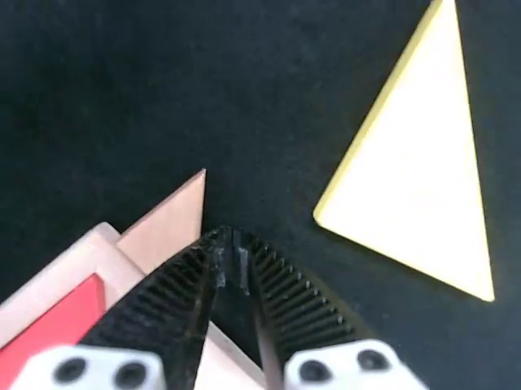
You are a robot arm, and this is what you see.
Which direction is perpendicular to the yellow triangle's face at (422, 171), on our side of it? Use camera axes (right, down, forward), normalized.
[0.09, 0.30, -0.95]
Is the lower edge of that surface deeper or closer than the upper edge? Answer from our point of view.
deeper
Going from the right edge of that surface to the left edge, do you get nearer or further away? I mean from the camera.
nearer
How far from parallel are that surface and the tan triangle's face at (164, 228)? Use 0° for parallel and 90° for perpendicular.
4 degrees
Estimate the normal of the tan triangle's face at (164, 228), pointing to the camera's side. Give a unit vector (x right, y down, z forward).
[0.15, 0.32, -0.93]
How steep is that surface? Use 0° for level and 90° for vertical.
3 degrees
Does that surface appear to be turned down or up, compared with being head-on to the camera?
down
